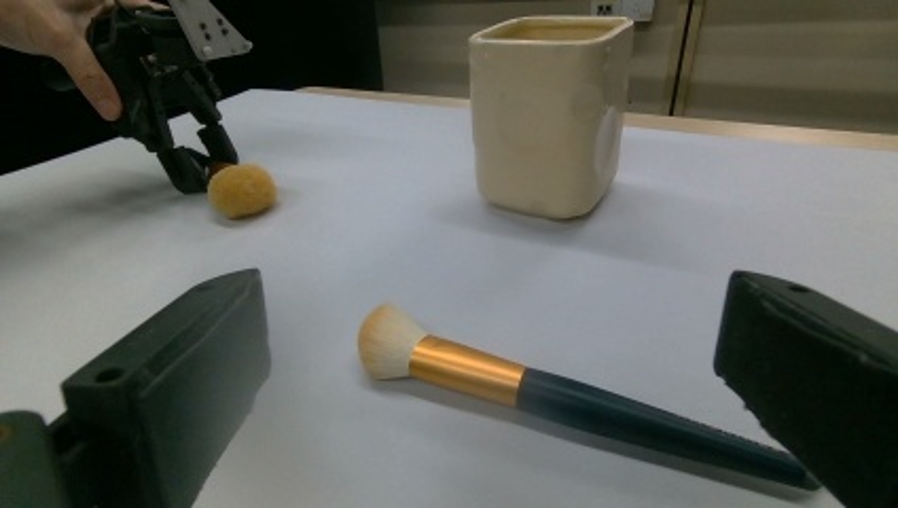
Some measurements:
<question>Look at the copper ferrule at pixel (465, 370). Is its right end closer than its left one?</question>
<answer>yes</answer>
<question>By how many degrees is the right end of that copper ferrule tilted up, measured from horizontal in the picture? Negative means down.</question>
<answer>-18</answer>
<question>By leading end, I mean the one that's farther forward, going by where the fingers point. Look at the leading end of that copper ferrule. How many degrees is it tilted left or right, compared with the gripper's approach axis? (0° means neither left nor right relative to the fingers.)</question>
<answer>65 degrees left</answer>
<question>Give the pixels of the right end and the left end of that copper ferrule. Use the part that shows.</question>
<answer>(519, 388) and (413, 352)</answer>
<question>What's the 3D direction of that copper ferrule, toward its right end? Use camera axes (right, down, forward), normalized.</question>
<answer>[0.91, 0.22, -0.36]</answer>
